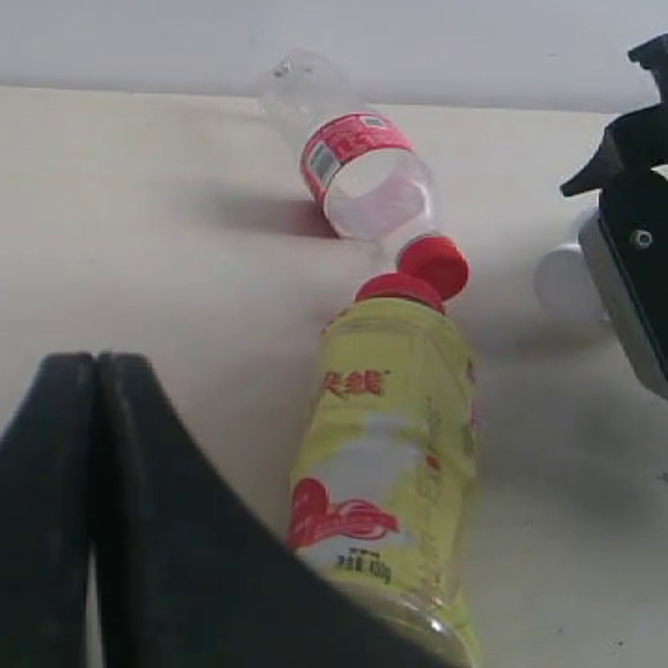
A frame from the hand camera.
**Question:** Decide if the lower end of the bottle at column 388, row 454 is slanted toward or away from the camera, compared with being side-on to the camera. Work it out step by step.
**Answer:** Ends: lower column 385, row 655; upper column 390, row 273
Axis, upper to lower (right, down, forward): [-0.07, 0.59, -0.80]
Result: Toward the camera

